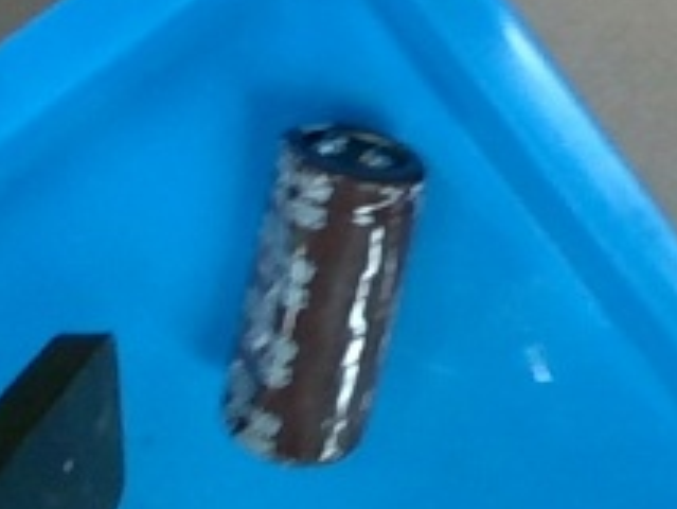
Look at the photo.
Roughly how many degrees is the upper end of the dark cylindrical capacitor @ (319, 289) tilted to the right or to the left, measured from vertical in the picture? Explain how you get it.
Ends: upper (354, 128); lower (281, 461)
Result: To the right by 12°
